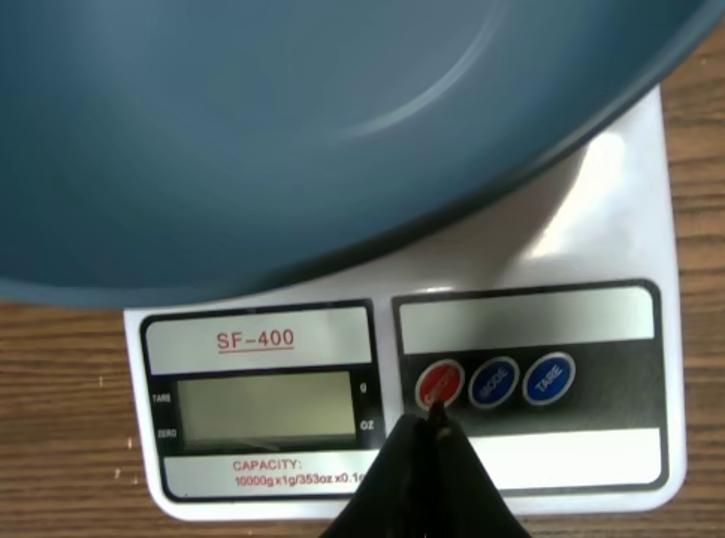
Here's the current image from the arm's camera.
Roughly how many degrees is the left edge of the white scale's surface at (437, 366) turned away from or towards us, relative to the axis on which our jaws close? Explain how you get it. Normal (right, down, forward): [-0.25, 0.05, -0.97]
Line between the fingertips: [0.99, 0.01, -0.15]
Result: 6° away from us
